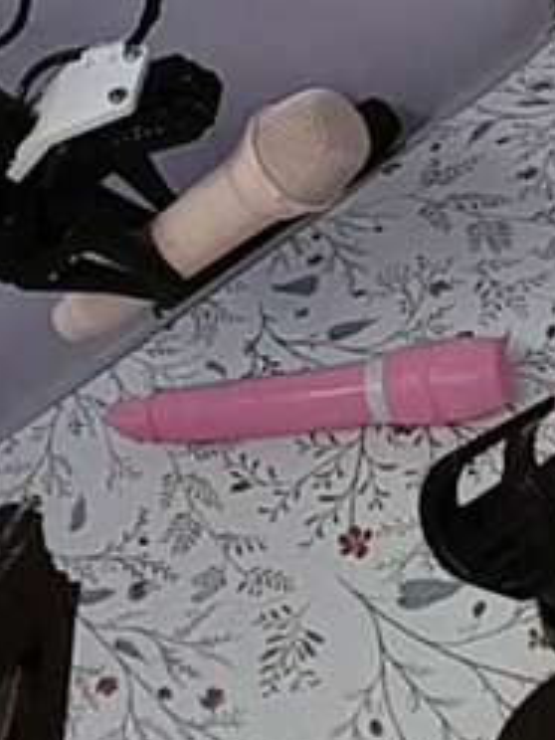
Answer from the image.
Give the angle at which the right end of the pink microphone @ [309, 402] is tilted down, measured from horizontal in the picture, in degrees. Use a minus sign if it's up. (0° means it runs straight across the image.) -7
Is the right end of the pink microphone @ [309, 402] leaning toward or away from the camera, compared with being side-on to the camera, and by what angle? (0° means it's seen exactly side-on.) Toward by 26 deg.
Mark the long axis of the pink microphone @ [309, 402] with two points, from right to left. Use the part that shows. [511, 371] and [106, 424]
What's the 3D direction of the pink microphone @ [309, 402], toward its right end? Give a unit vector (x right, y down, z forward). [0.89, -0.13, -0.44]
